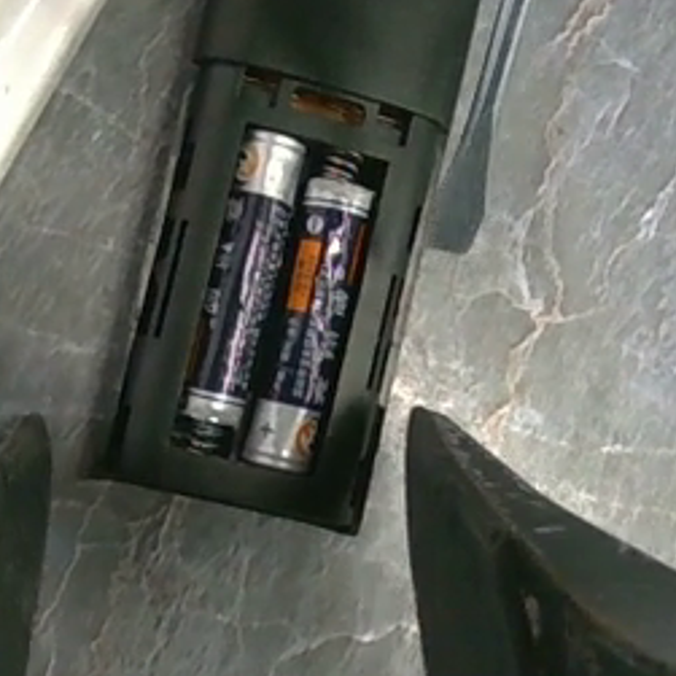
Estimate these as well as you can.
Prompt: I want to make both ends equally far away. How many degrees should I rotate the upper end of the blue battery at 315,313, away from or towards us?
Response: turn it towards us by 6°

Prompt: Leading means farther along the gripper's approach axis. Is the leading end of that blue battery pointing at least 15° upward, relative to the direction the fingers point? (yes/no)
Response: yes

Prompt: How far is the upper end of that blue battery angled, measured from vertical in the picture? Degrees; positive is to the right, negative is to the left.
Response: 12

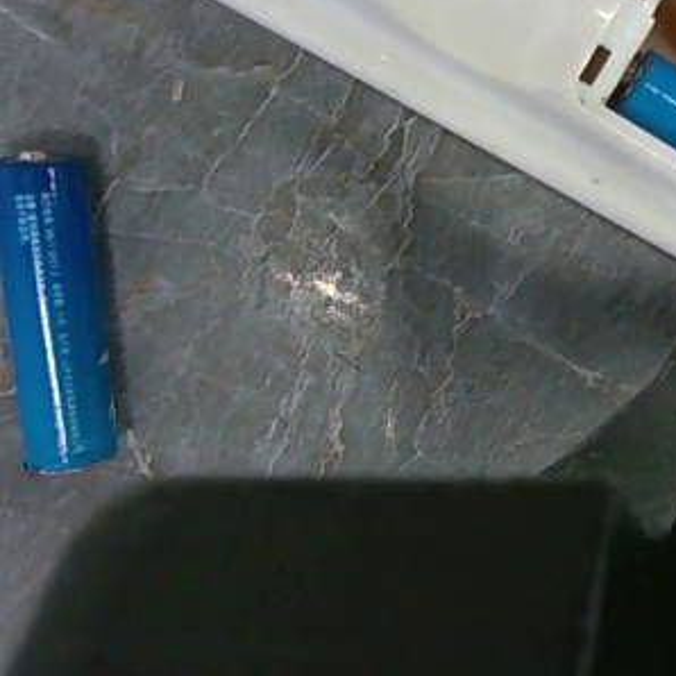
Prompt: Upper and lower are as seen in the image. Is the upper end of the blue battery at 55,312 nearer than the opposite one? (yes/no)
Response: yes

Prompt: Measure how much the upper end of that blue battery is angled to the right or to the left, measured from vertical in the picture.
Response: left by 6°

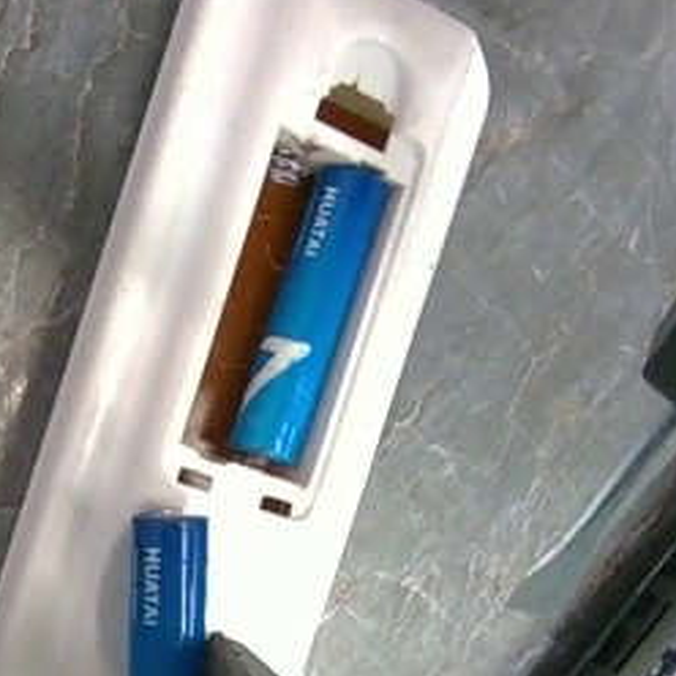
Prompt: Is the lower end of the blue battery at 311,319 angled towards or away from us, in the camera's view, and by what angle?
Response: towards by 7°

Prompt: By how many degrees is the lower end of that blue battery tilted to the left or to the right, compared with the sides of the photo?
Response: left by 20°

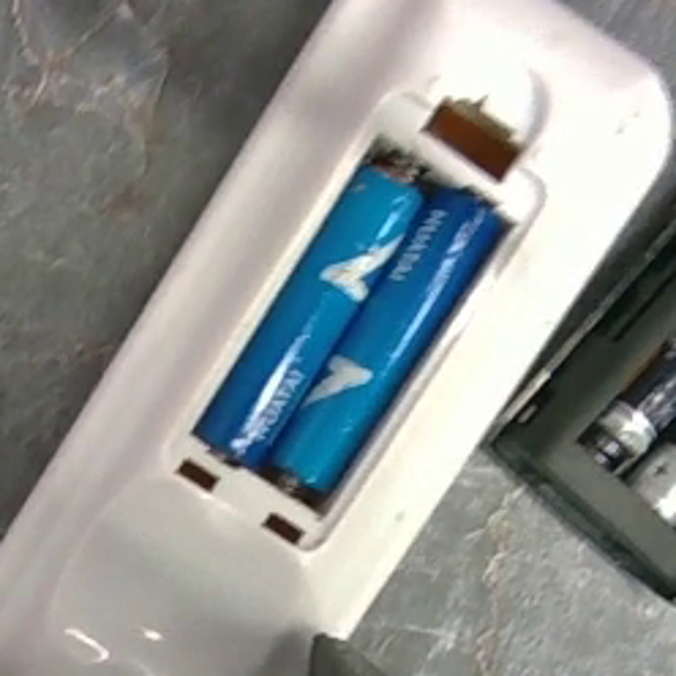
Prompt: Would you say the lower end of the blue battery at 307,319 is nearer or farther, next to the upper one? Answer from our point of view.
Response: nearer

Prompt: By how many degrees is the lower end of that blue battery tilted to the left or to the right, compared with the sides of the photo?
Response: left by 32°

